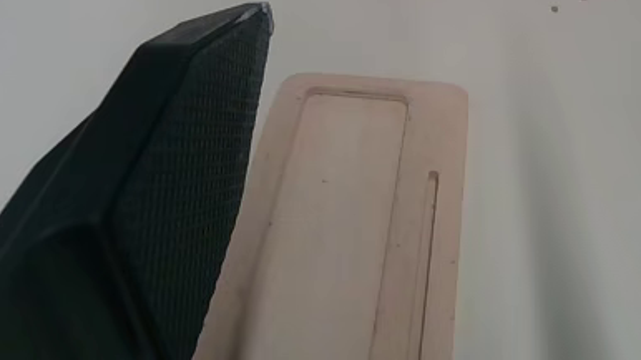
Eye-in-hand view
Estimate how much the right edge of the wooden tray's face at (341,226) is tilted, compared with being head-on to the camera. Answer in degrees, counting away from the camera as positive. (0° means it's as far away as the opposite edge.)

-6

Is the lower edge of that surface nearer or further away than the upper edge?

Nearer.

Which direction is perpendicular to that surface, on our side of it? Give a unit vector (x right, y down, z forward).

[-0.12, -0.53, -0.84]

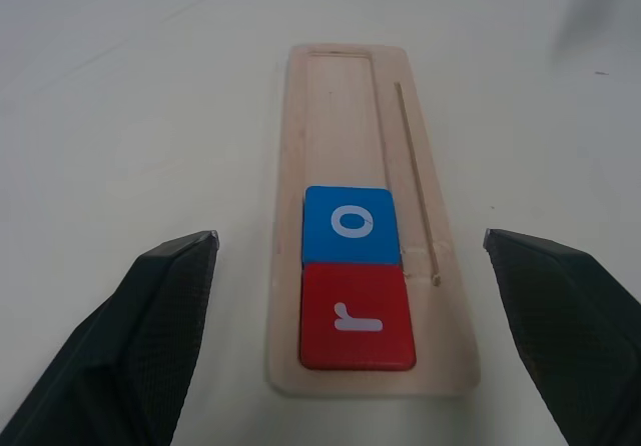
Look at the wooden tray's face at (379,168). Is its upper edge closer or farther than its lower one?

Farther.

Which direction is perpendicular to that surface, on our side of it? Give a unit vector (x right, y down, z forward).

[0.04, -0.58, -0.82]

